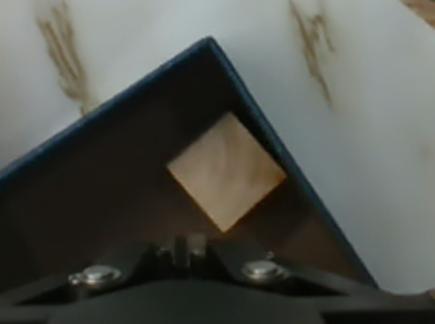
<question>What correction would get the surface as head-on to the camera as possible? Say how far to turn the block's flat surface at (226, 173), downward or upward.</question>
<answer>Turn it up by 7°</answer>
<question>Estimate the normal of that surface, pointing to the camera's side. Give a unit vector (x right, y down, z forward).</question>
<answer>x=0.01, y=0.11, z=-0.99</answer>
